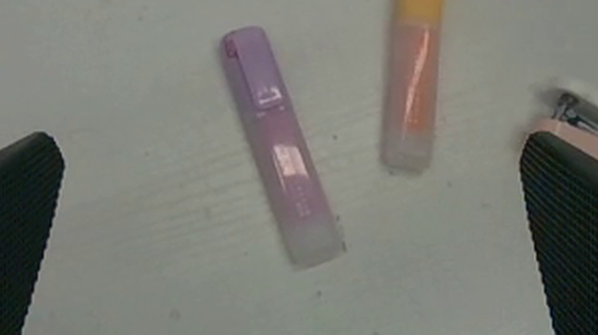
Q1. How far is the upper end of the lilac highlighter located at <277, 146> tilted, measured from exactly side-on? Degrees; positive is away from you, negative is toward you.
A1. 7

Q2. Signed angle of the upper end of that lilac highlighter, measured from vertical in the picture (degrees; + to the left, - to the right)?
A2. 19

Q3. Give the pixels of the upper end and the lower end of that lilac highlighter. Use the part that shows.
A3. <237, 30> and <319, 264>

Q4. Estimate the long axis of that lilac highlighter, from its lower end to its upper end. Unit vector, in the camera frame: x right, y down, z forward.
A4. [-0.34, -0.94, 0.09]

